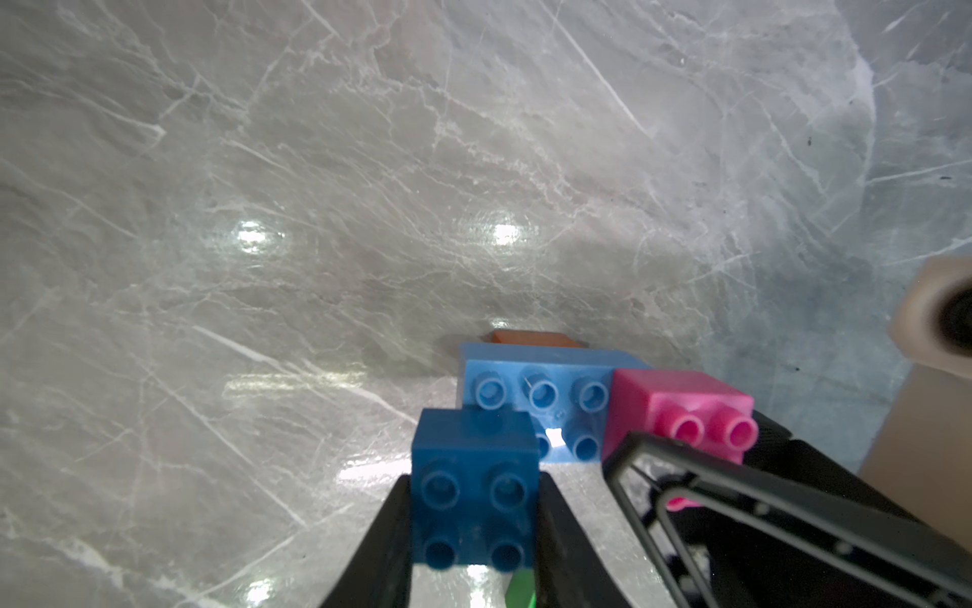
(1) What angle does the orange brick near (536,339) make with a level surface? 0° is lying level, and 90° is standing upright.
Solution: 1 degree
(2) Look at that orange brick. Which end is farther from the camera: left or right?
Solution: Right
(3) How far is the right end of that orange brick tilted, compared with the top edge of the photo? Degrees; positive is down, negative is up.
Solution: 4
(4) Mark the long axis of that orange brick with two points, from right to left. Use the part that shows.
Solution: (583,342) and (491,335)
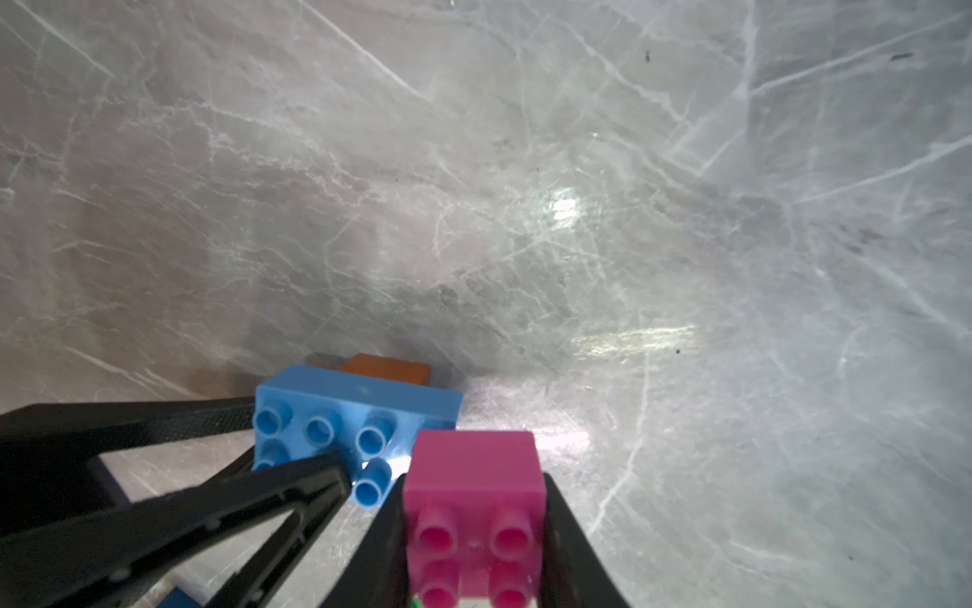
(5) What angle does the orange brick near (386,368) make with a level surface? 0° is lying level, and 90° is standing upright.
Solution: 2 degrees
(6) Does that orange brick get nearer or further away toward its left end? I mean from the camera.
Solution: Further away
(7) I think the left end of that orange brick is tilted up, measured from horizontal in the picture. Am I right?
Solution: Yes
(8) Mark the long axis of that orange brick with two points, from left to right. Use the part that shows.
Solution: (341,361) and (430,376)
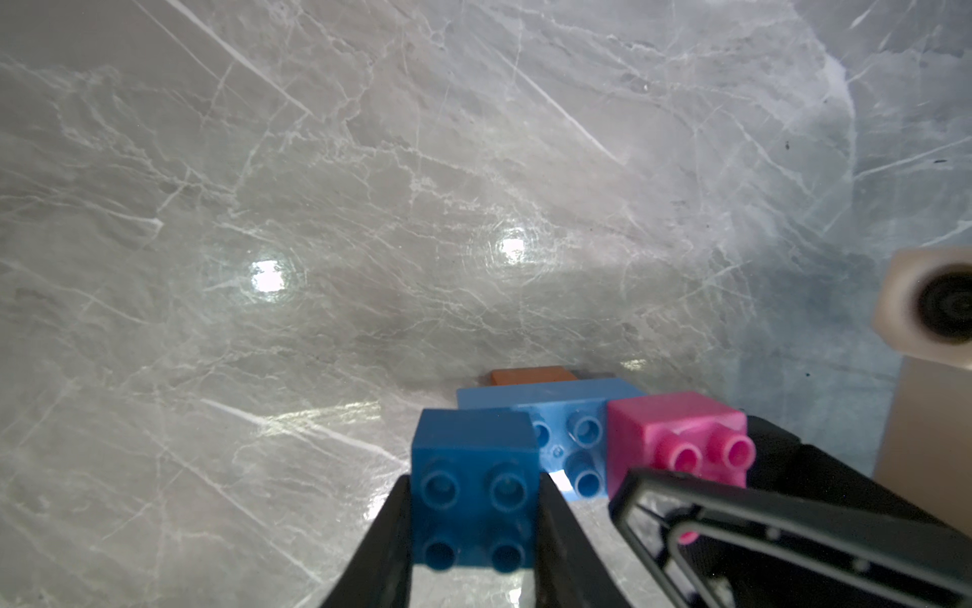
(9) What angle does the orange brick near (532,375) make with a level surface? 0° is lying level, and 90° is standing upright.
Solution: 1 degree
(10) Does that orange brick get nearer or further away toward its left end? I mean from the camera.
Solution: Nearer
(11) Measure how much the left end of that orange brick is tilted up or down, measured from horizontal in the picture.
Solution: Down by 4 degrees
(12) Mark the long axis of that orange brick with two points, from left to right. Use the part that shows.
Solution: (490,378) and (576,372)
